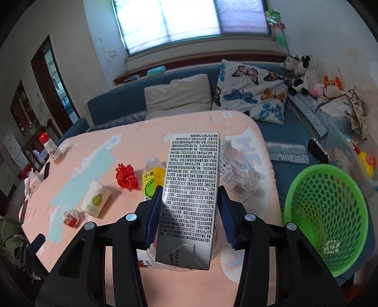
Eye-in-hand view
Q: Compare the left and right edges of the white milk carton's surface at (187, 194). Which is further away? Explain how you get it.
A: Normal (right, down, forward): x=-0.20, y=-0.31, z=-0.93
Result: the left edge
